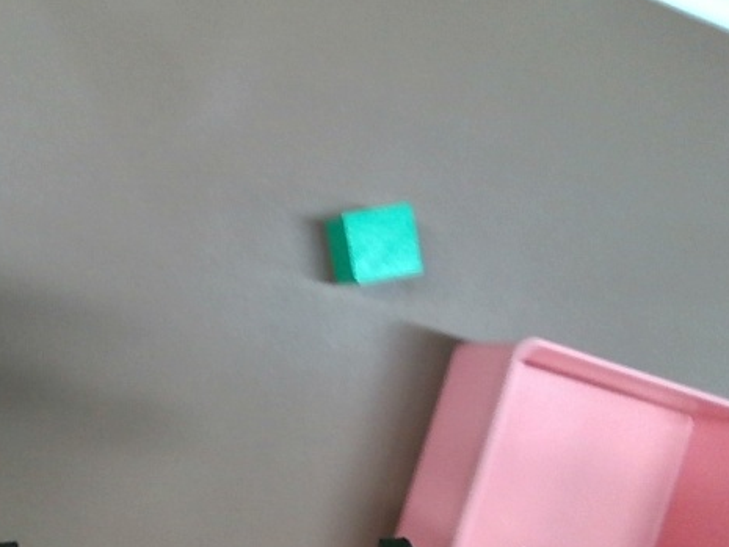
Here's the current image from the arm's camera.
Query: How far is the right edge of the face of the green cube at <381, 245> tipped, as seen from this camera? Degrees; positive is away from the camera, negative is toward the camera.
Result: 19
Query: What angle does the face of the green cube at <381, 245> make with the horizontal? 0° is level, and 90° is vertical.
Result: 1 degree
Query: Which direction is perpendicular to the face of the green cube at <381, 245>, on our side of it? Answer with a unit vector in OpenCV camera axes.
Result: (0.31, -0.02, -0.95)
